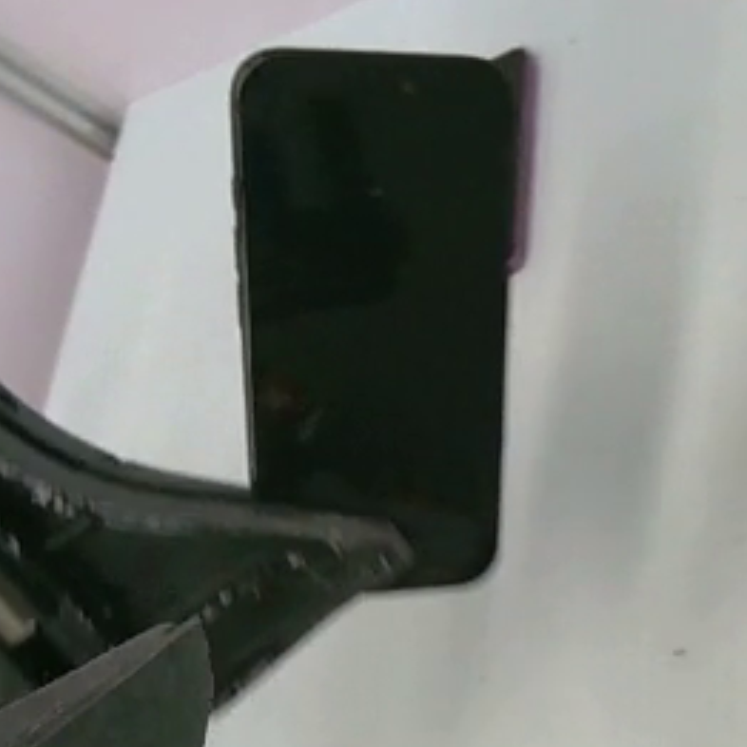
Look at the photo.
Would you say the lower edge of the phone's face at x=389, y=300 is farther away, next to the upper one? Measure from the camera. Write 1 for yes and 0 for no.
1

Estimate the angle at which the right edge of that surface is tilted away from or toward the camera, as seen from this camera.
away by 7 degrees

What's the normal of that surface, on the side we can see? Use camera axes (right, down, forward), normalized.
[0.10, 0.27, -0.96]

